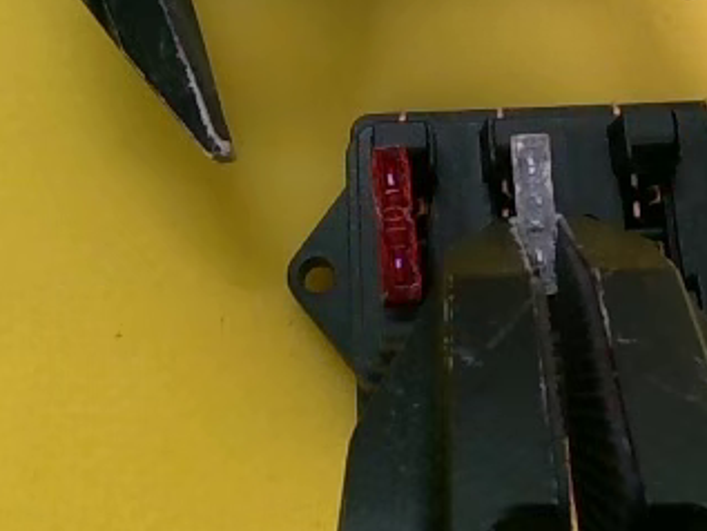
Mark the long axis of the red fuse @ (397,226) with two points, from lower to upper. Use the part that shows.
(404,305) and (389,147)
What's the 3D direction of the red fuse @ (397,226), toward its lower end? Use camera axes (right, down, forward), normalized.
x=0.08, y=0.97, z=-0.24
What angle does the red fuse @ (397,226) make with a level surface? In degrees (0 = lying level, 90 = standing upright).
1 deg
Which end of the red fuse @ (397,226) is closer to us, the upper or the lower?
lower
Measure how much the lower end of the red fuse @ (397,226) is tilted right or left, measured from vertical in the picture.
5 deg right
